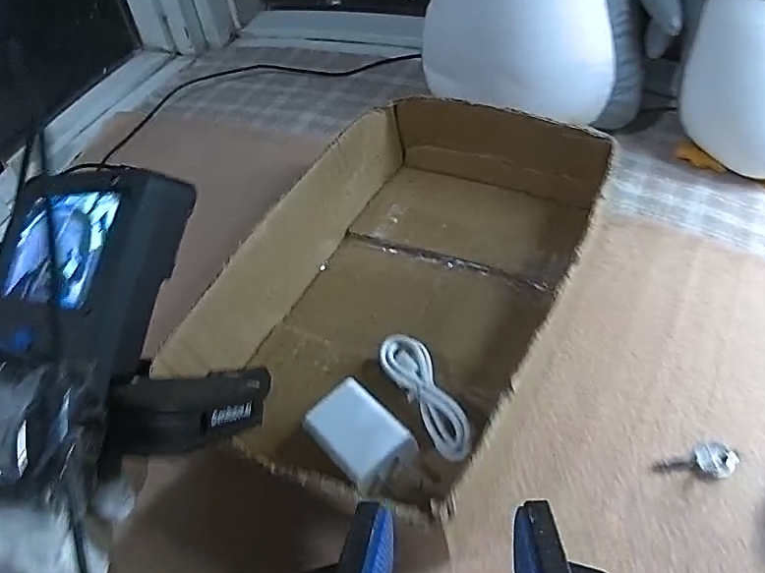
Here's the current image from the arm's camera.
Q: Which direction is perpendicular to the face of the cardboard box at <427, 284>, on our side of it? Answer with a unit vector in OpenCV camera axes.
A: (-0.17, -0.65, -0.74)
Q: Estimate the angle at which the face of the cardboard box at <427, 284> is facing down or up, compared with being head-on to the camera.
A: 41 deg up
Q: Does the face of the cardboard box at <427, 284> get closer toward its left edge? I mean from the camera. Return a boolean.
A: false
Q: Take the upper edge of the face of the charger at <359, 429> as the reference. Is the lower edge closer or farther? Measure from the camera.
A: closer
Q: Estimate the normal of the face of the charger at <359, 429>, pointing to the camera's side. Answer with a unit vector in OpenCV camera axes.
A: (-0.20, -0.65, -0.73)
